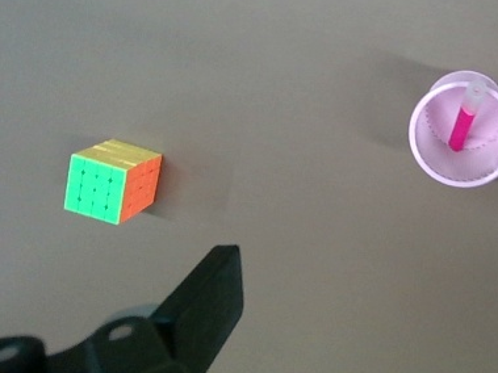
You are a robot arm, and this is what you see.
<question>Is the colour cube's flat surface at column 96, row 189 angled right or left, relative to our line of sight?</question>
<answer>Left</answer>
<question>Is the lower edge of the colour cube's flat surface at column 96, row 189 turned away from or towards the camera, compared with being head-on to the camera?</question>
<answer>Away</answer>
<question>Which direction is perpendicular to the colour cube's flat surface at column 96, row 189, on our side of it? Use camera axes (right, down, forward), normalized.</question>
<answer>[-0.40, 0.32, -0.86]</answer>
